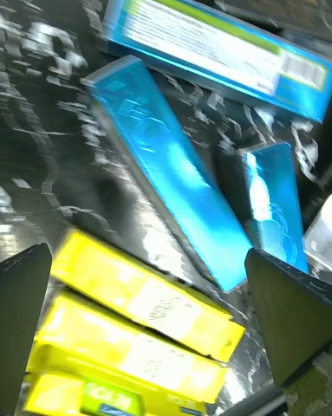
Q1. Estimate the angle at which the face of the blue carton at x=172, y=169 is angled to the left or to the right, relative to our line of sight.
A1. right by 17°

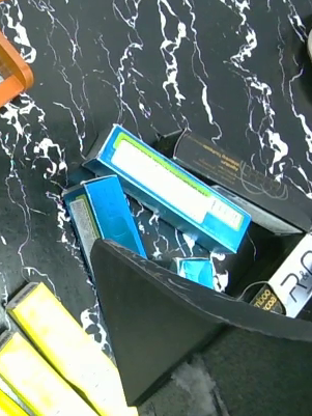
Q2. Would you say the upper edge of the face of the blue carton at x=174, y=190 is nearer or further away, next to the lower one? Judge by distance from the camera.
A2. further away

